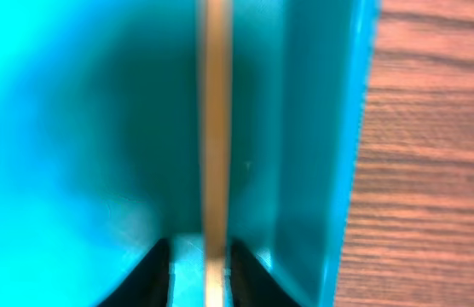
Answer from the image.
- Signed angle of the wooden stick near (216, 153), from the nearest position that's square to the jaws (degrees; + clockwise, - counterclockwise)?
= -1
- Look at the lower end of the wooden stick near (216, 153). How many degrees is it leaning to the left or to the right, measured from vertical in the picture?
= 0°
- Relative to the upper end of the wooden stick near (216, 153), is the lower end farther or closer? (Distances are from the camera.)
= farther
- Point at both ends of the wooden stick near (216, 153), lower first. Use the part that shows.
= (215, 306) and (217, 0)
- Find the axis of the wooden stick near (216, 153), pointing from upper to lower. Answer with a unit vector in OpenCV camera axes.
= x=-0.03, y=0.95, z=0.30
